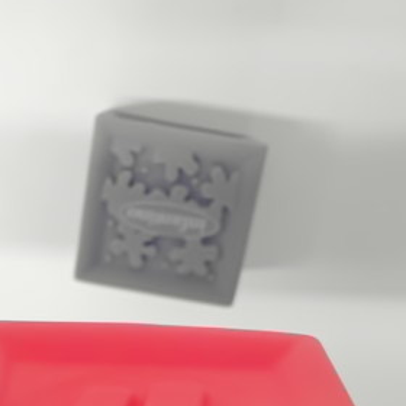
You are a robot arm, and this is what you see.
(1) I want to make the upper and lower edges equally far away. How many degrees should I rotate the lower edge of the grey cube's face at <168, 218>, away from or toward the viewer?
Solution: Turn it 9° toward the viewer.
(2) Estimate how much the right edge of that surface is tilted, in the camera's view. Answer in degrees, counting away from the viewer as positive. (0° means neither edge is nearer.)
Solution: 0
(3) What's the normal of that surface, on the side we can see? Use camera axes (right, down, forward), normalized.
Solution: x=0.05, y=0.14, z=-0.99
